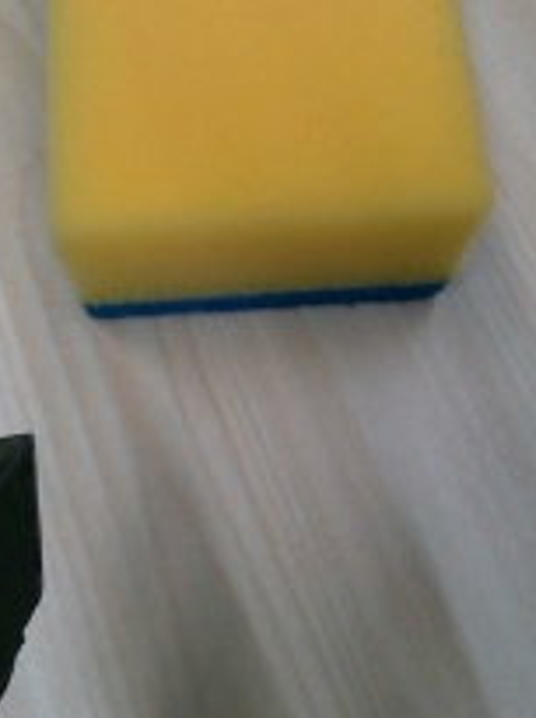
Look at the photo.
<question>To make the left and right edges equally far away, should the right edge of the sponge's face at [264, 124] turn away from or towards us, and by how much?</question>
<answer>turn it 2 degrees towards us</answer>
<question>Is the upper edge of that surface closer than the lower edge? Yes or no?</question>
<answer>no</answer>
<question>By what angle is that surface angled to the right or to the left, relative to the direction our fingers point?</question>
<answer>0 degrees</answer>
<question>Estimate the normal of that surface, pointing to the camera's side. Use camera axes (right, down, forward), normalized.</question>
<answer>x=0.03, y=-0.29, z=-0.96</answer>
